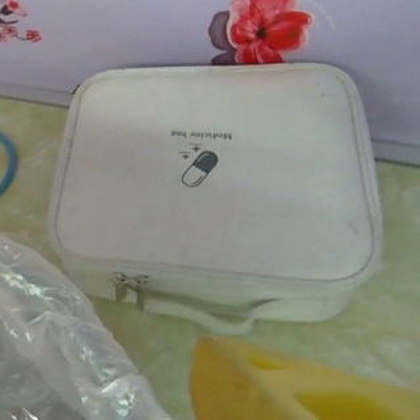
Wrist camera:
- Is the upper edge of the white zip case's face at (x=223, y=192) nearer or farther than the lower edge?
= Farther
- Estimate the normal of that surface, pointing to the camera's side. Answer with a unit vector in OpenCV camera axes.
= [0.02, -0.48, -0.88]
